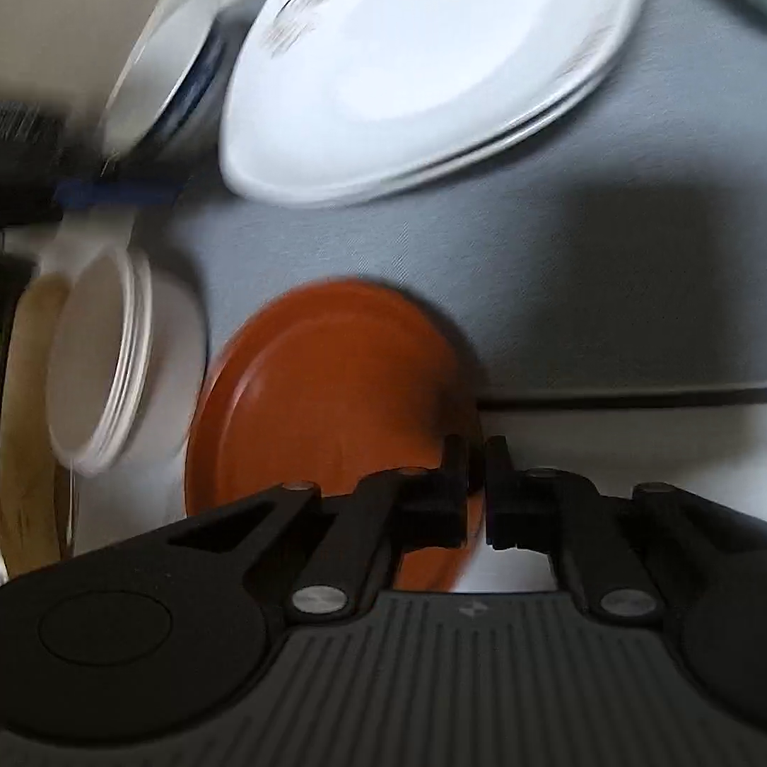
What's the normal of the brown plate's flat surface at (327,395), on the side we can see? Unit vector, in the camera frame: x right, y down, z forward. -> x=-0.53, y=-0.04, z=-0.85
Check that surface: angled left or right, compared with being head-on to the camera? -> Left
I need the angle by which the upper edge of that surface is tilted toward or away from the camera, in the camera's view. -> Away by 2°
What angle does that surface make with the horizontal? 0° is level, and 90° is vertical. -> 6°
